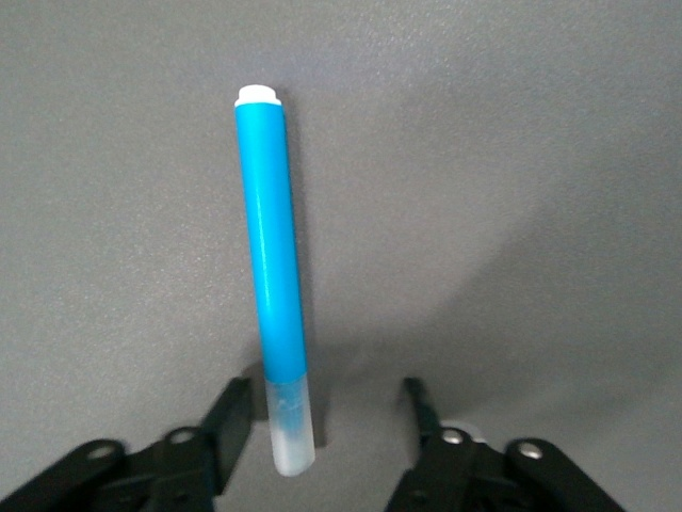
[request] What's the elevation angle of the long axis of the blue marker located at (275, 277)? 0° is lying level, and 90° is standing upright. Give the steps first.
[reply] Ends: upper (258, 85); lower (294, 475)
Axis, lower to upper (right, down, forward): x=-0.06, y=-0.99, z=-0.15
Up: x=-0.06, y=0.14, z=-0.99
Result: 1°
